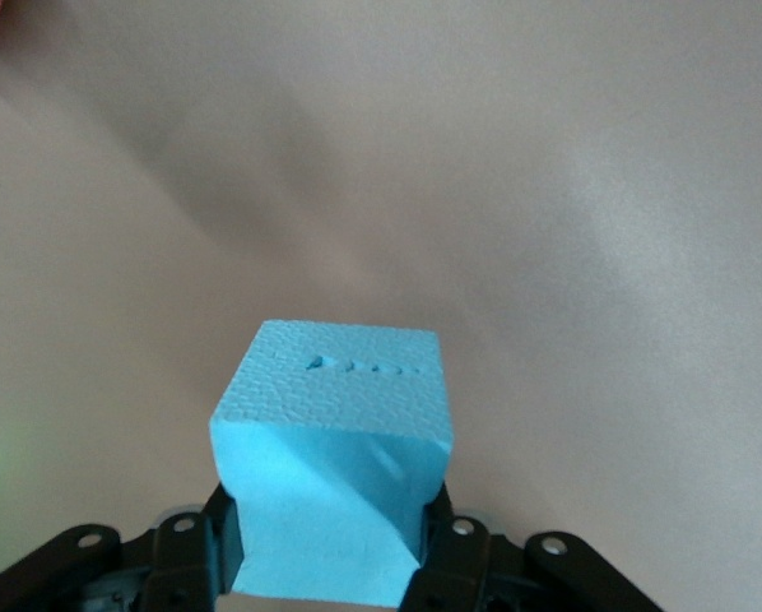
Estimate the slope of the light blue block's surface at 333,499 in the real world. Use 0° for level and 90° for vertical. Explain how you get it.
Normal (right, down, forward): (0.05, 0.41, -0.91)
Up: (-0.07, 0.49, -0.87)
Result: 9°
